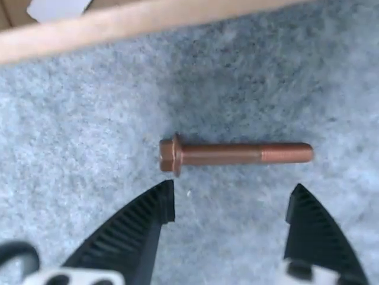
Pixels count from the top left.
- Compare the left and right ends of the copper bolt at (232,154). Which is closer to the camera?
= left
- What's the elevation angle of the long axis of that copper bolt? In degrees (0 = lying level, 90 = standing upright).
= 2 degrees
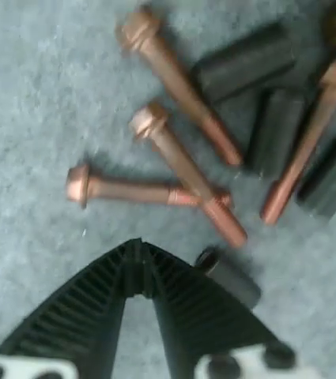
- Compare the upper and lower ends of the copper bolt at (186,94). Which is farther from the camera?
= lower
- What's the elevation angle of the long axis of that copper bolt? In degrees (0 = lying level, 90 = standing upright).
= 4 degrees
